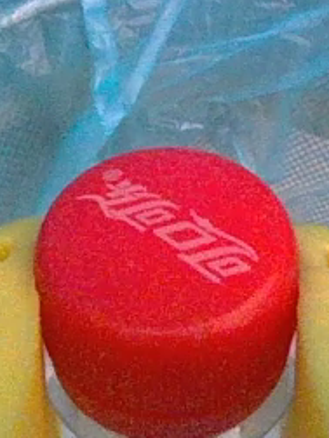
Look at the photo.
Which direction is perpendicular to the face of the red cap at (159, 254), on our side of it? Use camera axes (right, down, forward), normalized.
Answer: (-0.03, -0.62, -0.78)
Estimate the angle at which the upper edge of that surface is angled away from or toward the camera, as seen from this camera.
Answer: Away by 36 degrees.
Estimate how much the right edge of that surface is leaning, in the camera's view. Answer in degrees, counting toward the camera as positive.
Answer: 3
